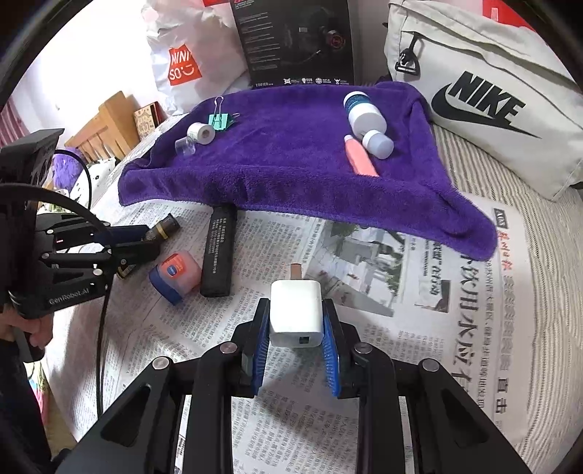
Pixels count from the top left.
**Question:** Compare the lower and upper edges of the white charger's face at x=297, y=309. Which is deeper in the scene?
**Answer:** Upper.

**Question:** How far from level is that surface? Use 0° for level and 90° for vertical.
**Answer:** 4 deg.

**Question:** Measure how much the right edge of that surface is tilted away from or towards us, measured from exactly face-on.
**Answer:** 7 deg towards.

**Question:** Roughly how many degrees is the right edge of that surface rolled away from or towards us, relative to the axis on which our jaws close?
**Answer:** 7 deg towards.

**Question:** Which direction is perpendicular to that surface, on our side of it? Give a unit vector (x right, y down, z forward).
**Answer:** (-0.14, -0.67, -0.73)

